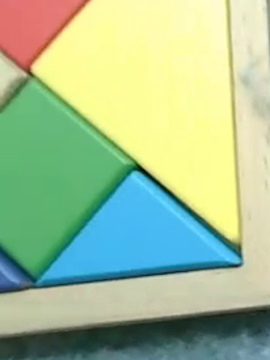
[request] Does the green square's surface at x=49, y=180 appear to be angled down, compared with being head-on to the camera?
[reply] no
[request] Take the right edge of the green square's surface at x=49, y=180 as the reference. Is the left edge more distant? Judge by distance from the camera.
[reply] yes
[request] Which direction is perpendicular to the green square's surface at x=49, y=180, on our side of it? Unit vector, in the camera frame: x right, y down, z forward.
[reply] (-0.47, -0.23, -0.85)
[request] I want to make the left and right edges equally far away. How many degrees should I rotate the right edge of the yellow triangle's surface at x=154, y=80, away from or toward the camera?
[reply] turn it away from the camera by 29°
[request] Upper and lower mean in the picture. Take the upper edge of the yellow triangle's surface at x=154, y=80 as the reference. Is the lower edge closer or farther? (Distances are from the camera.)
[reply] closer
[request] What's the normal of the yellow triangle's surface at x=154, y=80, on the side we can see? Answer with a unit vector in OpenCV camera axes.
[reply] (-0.49, -0.25, -0.84)
